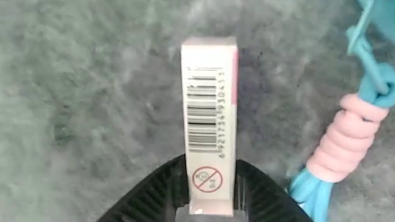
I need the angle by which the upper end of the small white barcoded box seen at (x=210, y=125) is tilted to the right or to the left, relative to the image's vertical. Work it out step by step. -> Ends: upper (x=212, y=36); lower (x=209, y=216)
Result: to the right by 1 deg
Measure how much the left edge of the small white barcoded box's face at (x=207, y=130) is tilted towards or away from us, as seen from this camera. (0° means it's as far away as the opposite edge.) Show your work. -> Normal (right, down, forward): x=-0.10, y=0.42, z=-0.90
Result: away from us by 5 deg
